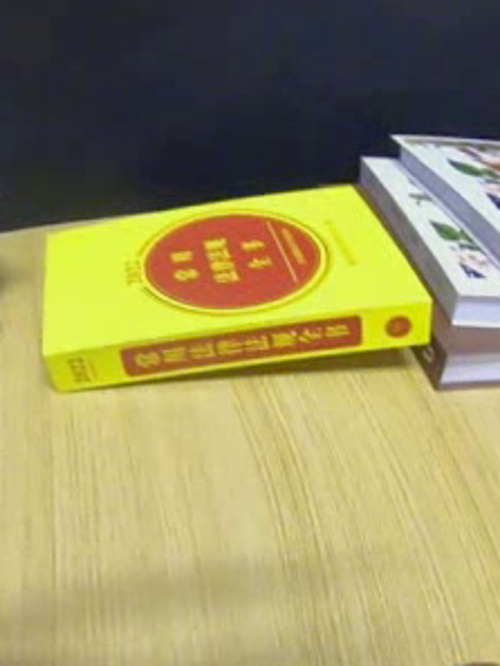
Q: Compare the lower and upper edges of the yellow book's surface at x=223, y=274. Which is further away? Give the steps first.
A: Normal (right, down, forward): x=-0.09, y=-0.76, z=-0.65
Result: upper
